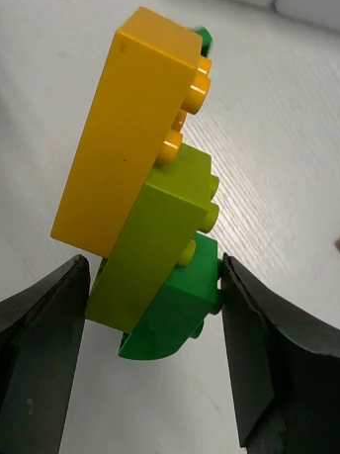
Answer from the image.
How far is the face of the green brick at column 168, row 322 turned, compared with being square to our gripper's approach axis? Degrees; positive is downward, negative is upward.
-16
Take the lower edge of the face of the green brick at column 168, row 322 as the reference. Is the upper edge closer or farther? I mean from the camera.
Closer.
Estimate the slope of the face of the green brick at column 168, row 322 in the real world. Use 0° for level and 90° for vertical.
40°.
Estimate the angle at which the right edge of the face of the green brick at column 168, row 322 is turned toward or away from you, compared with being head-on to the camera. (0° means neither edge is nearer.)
Toward by 8°.
